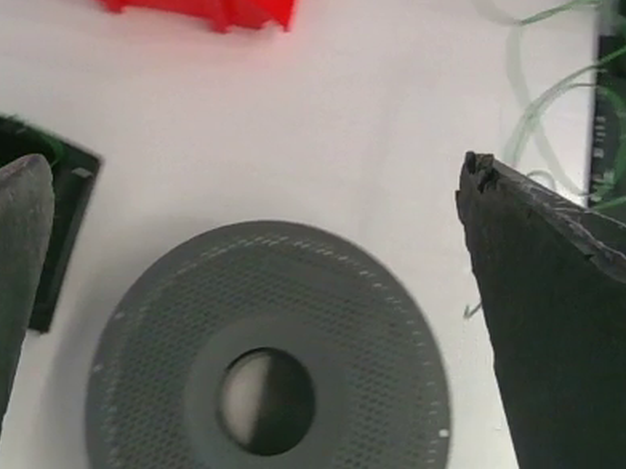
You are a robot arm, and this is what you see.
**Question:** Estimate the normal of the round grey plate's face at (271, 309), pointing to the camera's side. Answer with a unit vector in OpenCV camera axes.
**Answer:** [0.02, -0.22, -0.98]

